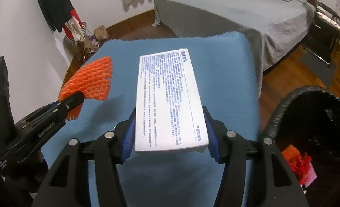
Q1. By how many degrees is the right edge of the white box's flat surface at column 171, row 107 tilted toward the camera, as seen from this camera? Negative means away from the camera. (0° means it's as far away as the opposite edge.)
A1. 5

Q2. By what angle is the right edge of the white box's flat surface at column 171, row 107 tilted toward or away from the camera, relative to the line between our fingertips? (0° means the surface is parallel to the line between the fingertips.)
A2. Toward the camera by 5°

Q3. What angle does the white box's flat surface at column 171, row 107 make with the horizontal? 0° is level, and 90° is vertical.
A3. 11°

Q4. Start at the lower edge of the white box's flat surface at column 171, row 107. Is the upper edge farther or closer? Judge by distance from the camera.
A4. Farther

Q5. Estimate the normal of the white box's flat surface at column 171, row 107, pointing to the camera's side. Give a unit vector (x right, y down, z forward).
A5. (-0.09, -0.44, -0.90)

